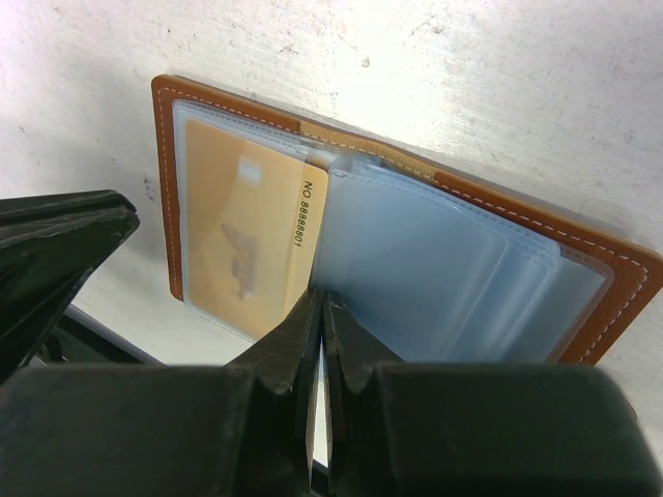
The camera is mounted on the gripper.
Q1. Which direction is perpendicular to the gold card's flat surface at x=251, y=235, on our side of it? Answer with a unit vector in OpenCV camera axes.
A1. (-0.45, 0.44, -0.78)

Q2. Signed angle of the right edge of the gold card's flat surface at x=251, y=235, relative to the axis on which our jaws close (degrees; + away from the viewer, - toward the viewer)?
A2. -27

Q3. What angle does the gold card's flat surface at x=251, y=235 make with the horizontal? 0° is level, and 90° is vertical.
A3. 2°

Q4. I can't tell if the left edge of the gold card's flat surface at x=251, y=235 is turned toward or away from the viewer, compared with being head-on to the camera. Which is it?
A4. away from the viewer

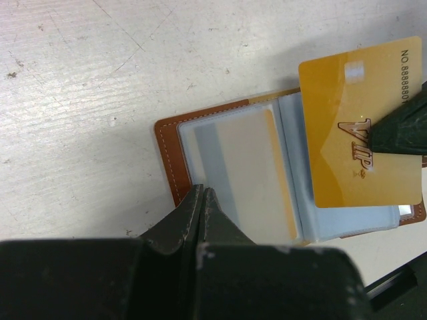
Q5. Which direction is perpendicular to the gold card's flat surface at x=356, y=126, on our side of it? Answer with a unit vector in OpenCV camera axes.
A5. (-0.30, 0.28, -0.91)

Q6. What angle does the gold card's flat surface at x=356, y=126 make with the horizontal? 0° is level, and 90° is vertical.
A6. 39°

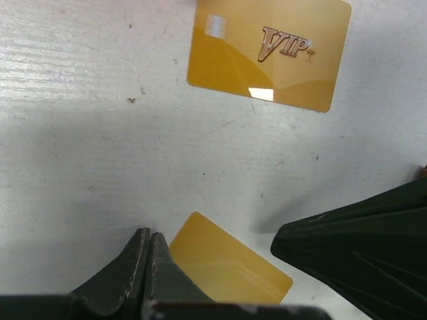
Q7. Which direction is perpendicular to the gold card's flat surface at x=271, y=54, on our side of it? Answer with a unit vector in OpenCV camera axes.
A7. (0.49, 0.12, -0.86)

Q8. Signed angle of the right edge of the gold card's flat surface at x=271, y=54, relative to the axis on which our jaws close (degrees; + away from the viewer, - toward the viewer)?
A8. 21

